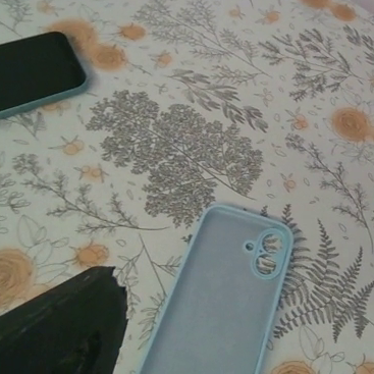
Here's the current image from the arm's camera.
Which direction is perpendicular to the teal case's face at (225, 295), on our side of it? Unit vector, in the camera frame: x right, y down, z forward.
x=-0.01, y=-0.41, z=-0.91
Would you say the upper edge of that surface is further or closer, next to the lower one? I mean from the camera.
further
